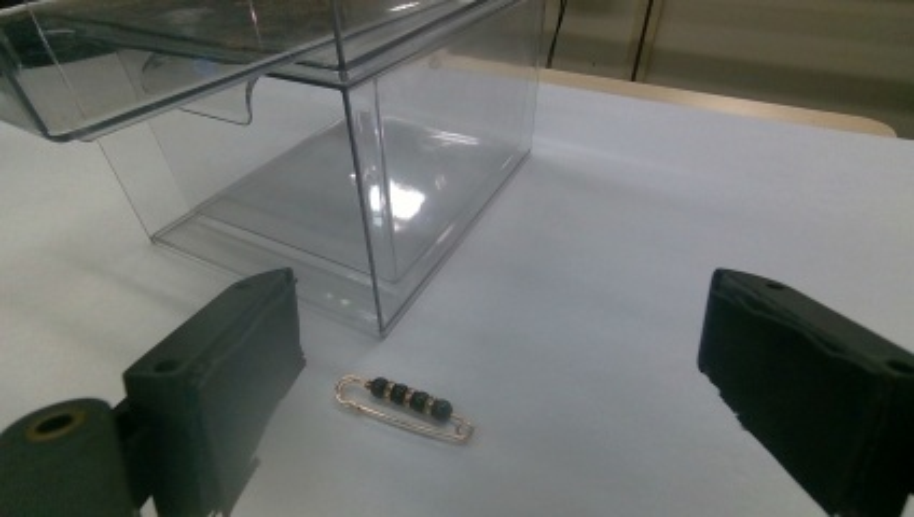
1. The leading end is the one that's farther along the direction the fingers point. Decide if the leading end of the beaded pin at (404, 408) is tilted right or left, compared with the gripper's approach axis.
left
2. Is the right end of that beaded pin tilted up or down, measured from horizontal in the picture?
down
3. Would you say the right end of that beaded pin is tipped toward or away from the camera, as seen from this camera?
toward
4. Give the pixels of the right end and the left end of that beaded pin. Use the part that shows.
(473, 431) and (336, 384)
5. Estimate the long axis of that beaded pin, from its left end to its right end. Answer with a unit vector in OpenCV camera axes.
x=0.93, y=0.22, z=-0.29
